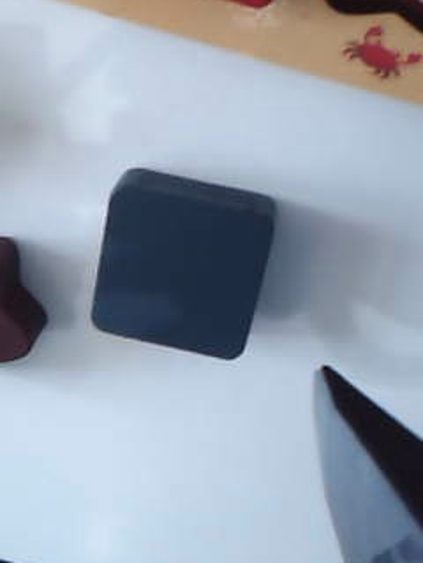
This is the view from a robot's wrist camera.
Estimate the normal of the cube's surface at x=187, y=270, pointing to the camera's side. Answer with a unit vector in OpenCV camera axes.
[-0.07, 0.40, -0.92]

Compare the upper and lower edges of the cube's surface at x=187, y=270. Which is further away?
lower

